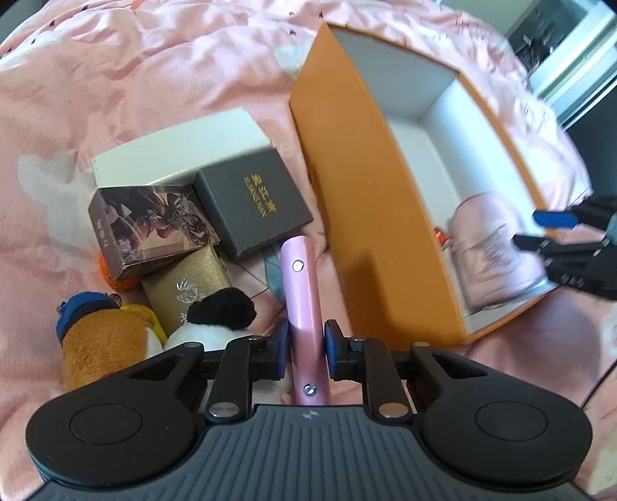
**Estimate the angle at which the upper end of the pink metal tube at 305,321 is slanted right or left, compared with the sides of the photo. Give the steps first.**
Ends: upper 296,235; lower 314,406
Result: 6° left

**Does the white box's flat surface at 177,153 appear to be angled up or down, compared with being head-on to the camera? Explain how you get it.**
Normal (right, down, forward): x=0.33, y=-0.39, z=-0.86
Result: up

